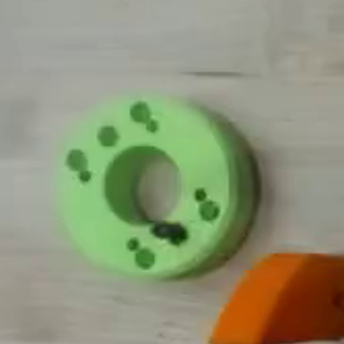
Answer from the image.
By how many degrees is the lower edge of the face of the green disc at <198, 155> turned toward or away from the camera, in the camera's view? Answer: 11 deg toward.
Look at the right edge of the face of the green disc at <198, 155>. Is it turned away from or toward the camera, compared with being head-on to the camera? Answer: Toward.
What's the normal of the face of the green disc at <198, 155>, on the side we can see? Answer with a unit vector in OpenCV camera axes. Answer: x=-0.55, y=-0.15, z=-0.82
